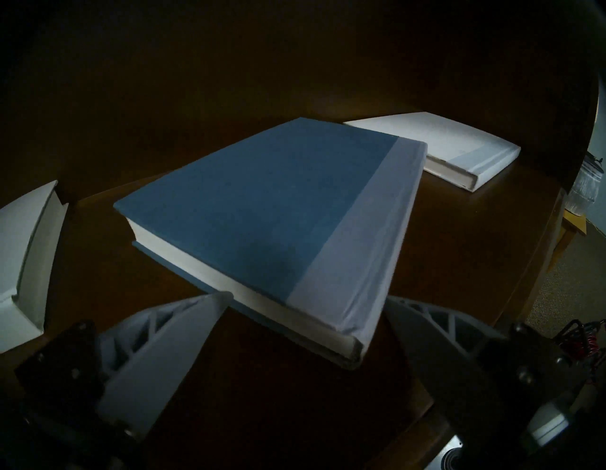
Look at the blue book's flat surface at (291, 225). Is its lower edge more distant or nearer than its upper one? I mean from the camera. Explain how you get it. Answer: Normal (right, down, forward): (0.01, -0.74, -0.67)
Result: Nearer
